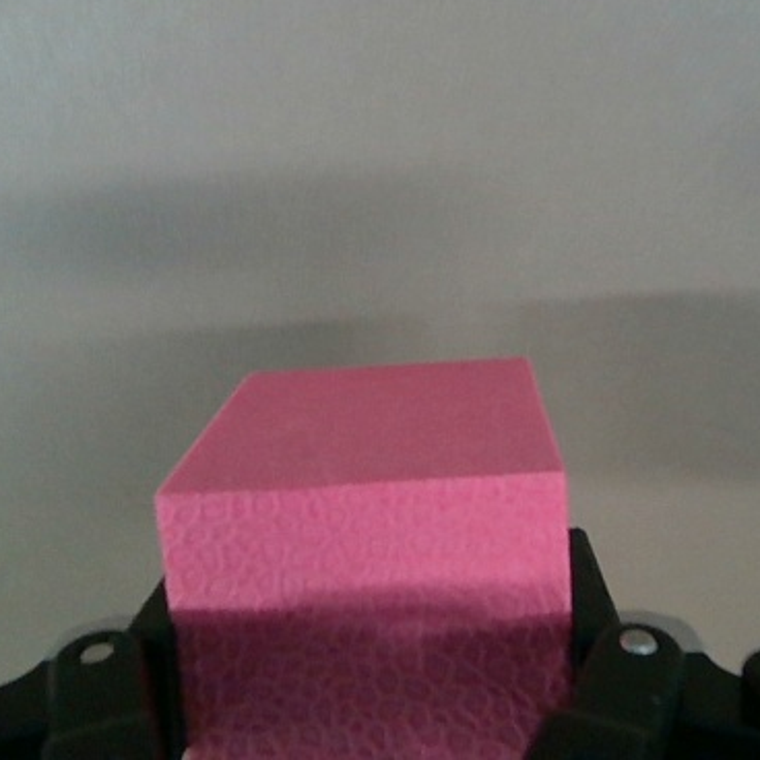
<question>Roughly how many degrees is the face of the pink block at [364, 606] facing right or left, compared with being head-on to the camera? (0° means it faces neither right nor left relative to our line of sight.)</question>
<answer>left by 7 degrees</answer>
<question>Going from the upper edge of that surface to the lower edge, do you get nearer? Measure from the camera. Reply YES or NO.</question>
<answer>NO</answer>
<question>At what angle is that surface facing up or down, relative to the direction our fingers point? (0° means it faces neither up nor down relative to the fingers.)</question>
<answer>up by 2 degrees</answer>
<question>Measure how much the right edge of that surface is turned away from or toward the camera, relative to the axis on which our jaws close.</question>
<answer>toward the camera by 2 degrees</answer>
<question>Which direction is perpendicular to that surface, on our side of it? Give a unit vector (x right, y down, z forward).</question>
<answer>x=-0.10, y=0.21, z=-0.97</answer>
